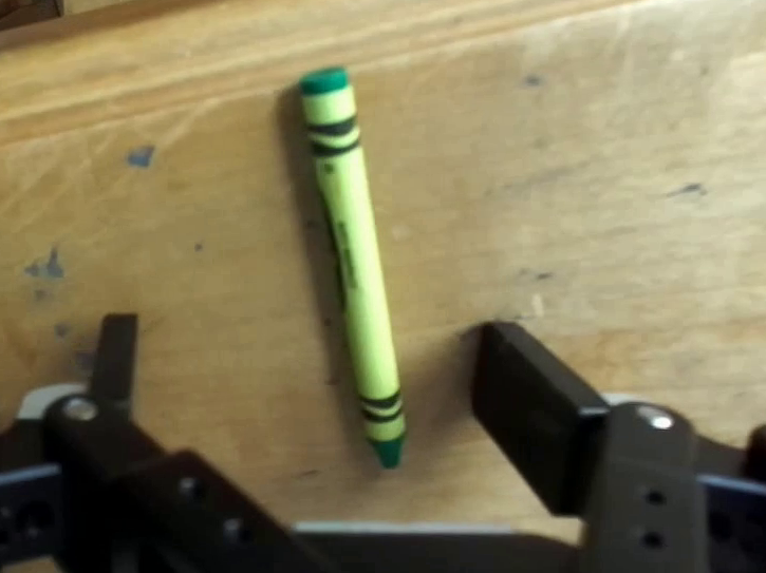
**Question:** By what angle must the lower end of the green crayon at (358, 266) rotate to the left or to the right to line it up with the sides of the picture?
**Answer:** turn it left by 9 degrees

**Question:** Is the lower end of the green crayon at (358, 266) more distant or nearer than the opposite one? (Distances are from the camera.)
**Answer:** more distant

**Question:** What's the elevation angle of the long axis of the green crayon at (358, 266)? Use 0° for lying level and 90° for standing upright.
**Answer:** 0 degrees

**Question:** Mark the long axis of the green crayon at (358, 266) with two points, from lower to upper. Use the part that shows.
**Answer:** (391, 467) and (325, 69)

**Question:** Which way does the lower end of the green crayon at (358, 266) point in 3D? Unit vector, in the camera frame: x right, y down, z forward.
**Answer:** (0.12, 0.87, 0.48)

